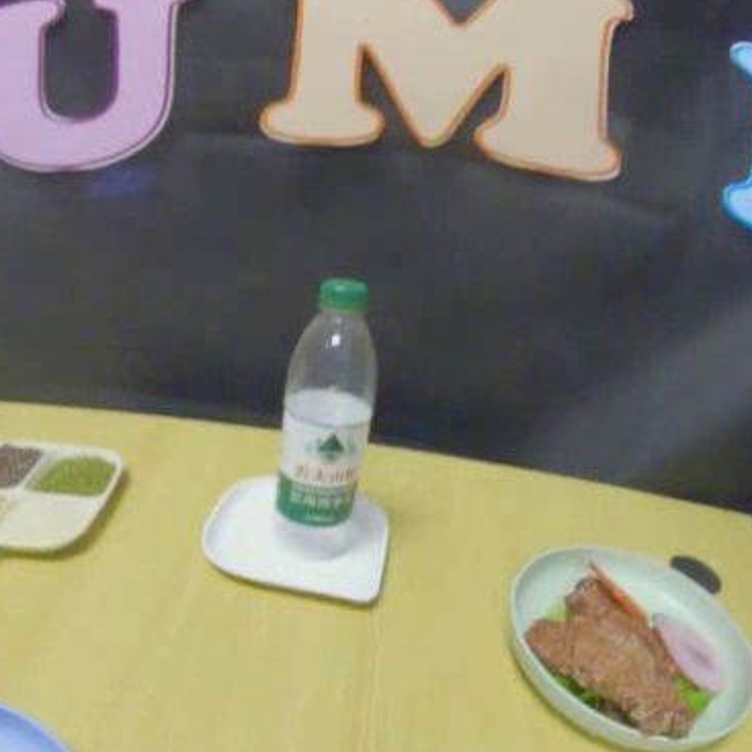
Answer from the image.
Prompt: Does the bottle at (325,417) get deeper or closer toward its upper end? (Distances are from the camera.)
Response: Closer.

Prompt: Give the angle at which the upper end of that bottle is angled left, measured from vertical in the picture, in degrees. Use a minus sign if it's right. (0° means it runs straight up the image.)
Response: -7

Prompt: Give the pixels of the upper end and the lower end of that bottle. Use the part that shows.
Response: (343,279) and (307,556)

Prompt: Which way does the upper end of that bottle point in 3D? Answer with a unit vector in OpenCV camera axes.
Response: x=0.14, y=-0.97, z=-0.19

